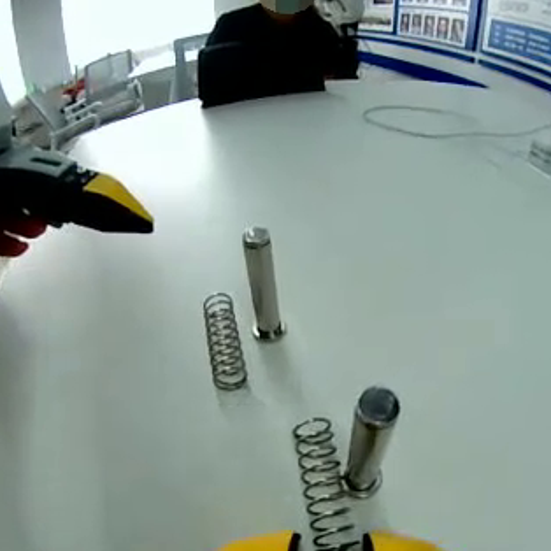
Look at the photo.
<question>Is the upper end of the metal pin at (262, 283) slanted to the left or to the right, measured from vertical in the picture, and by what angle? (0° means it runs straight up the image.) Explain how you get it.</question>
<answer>Ends: upper (255, 227); lower (271, 340)
Result: Left by 8 deg.</answer>
